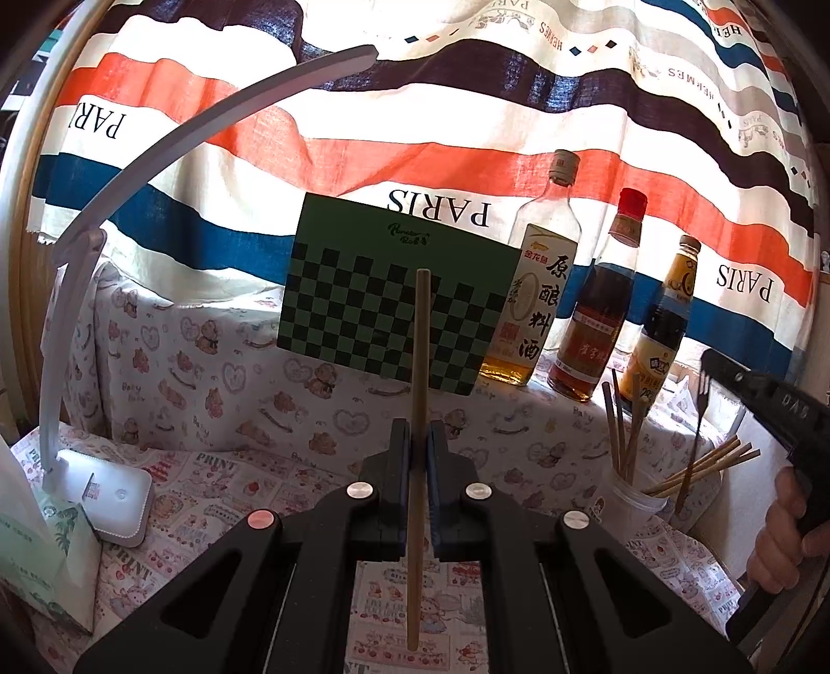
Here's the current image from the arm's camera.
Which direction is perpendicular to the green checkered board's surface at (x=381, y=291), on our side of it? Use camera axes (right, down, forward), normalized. [0.00, 0.33, -0.94]
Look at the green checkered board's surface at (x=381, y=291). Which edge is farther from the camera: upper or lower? lower
